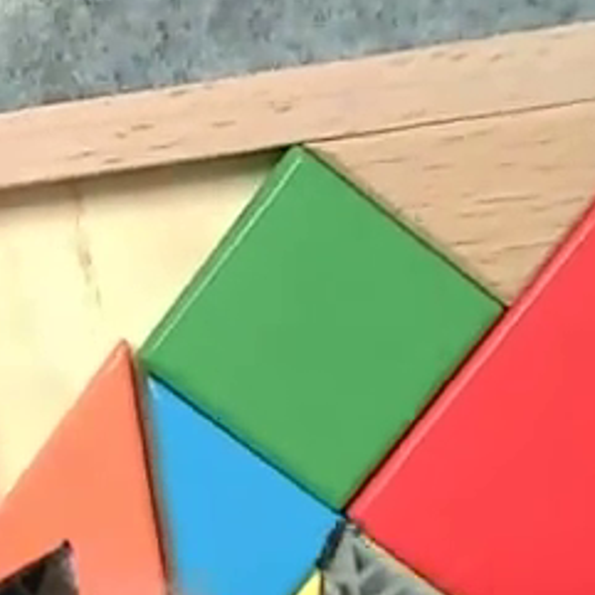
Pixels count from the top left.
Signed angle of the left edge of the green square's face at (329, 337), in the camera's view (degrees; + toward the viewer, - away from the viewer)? 8
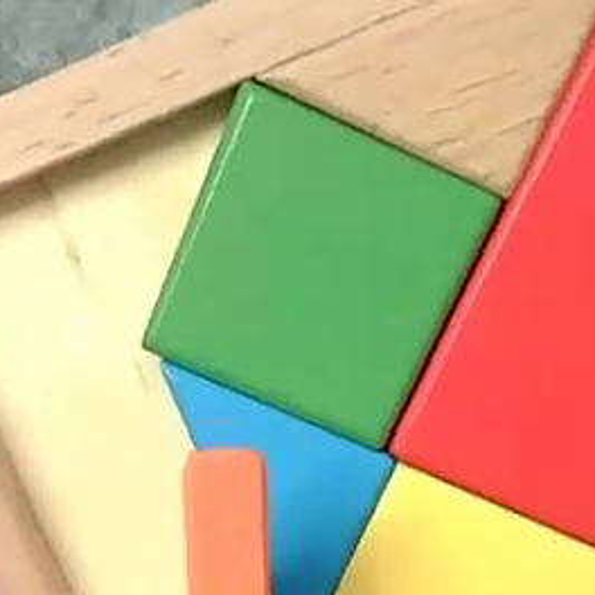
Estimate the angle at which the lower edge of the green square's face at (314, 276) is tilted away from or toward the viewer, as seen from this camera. away from the viewer by 4°
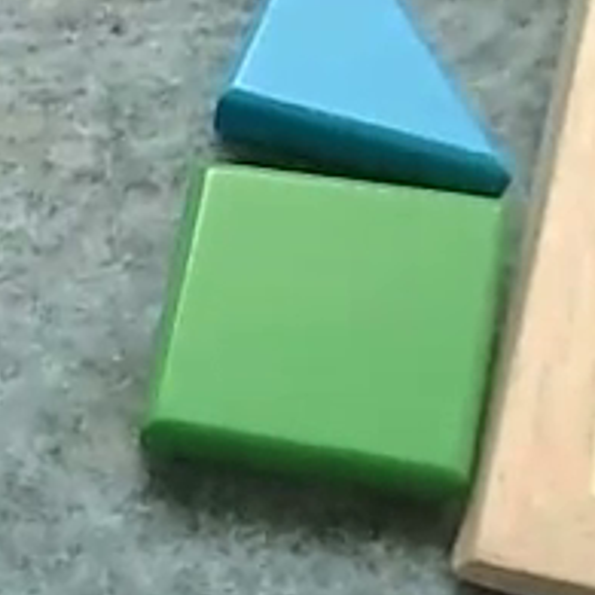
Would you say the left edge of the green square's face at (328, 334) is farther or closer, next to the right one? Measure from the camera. closer
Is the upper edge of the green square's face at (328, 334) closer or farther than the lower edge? farther
